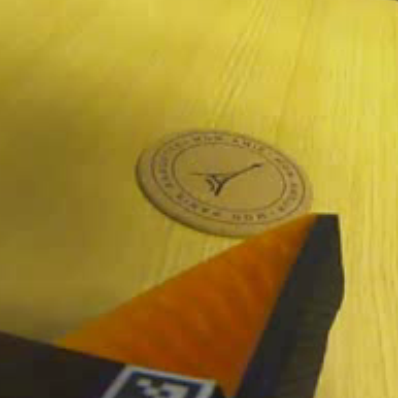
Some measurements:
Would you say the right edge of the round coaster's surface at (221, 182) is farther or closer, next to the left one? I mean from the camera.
Farther.
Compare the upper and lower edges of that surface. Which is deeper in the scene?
Upper.
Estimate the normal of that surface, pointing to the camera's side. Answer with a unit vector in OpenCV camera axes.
(0.14, -0.70, -0.70)
